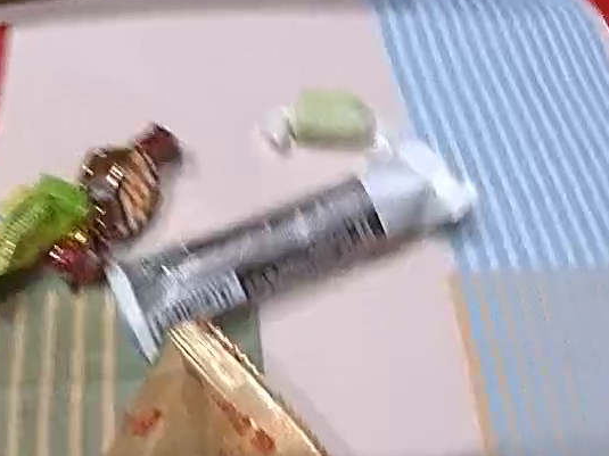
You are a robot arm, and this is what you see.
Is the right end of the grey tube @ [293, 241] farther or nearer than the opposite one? Farther
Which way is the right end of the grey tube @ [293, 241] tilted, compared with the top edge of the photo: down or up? Up
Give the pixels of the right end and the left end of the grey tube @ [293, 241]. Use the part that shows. [467, 168] and [119, 317]
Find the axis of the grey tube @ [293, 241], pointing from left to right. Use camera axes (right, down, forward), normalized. (0.86, -0.37, 0.35)
